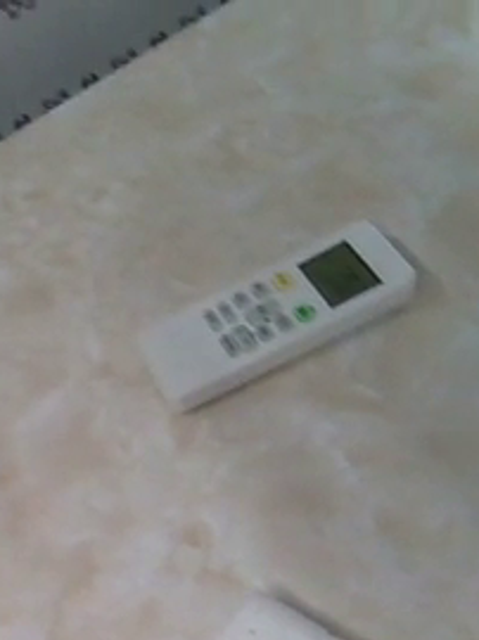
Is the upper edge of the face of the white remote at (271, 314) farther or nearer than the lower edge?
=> Farther
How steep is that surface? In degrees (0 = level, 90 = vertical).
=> 1 degree
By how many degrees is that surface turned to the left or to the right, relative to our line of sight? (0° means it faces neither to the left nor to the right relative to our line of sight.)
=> Left by 12 degrees
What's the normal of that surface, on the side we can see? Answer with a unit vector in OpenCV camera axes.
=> [-0.18, -0.68, -0.71]
